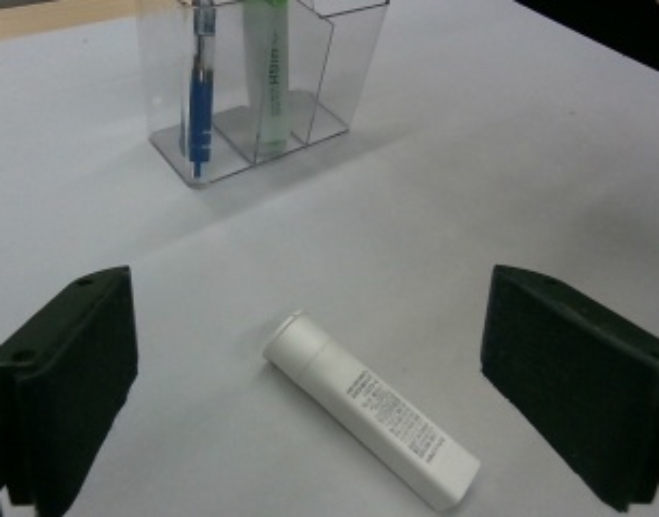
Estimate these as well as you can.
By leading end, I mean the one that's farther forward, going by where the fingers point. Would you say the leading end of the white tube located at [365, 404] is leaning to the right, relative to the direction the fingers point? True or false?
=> False
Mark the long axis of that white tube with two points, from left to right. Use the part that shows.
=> [278, 327] and [466, 494]
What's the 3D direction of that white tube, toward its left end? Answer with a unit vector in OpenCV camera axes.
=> x=-0.76, y=-0.61, z=0.23
